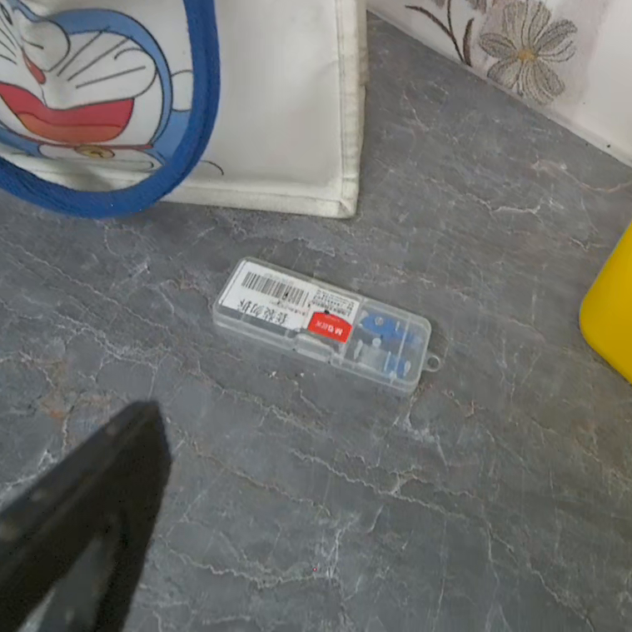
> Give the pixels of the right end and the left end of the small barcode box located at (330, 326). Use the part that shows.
(436, 366) and (221, 285)
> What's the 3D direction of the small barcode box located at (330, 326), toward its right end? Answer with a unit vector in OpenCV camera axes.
[0.93, 0.34, -0.10]
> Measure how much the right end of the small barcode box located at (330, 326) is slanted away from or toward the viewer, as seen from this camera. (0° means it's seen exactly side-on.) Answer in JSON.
{"direction": "toward", "degrees": 4}
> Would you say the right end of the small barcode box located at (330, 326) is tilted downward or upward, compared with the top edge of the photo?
Down
